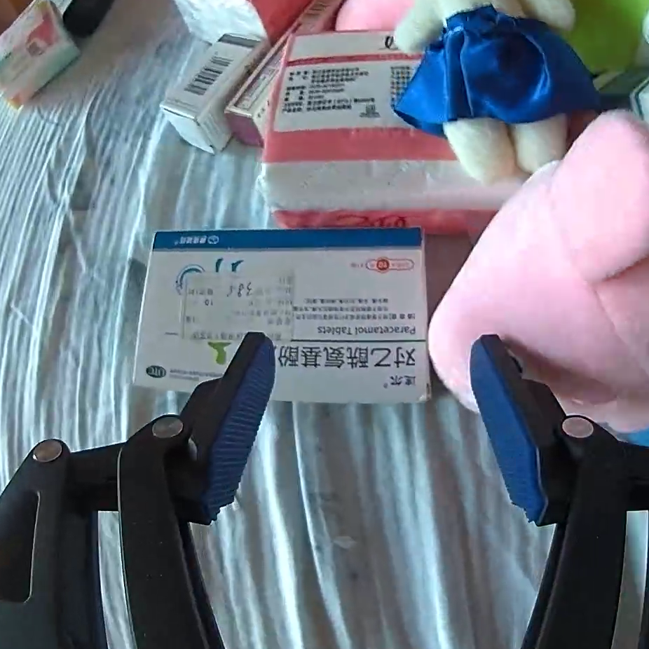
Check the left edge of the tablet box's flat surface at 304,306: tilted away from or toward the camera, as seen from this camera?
Away
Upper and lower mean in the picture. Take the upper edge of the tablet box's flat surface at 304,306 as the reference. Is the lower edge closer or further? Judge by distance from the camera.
Closer
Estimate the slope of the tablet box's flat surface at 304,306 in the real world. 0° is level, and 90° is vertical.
2°
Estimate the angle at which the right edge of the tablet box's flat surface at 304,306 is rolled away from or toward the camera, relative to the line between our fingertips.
Toward by 6°
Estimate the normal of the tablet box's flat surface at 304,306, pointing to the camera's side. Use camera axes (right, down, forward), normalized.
(-0.19, -0.22, -0.96)
